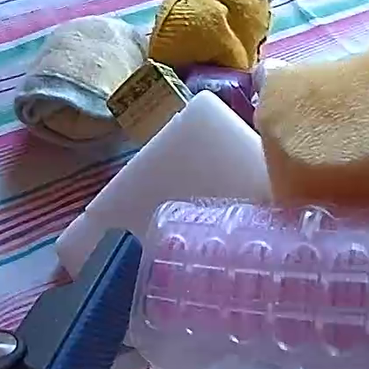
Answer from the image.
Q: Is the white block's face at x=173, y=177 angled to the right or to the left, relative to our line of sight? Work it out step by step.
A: Normal (right, down, forward): [-0.38, -0.23, -0.90]
Result: To the left
